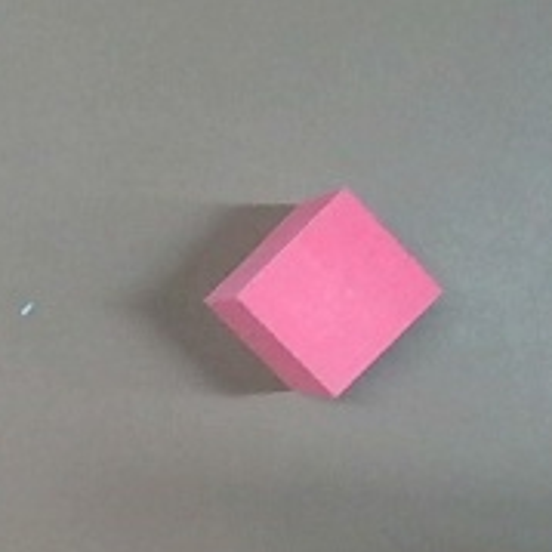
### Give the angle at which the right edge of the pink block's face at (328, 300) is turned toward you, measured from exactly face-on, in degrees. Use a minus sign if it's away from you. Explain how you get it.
Normal (right, down, forward): x=0.26, y=-0.06, z=-0.96
Result: -17

